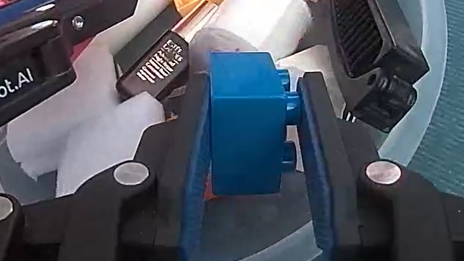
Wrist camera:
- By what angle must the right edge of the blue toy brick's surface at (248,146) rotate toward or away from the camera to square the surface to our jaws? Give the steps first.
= Normal (right, down, forward): [-0.01, 0.56, -0.83]
Line between the fingertips: [1.00, 0.01, -0.03]
Result: Turn it toward the camera by 1 deg
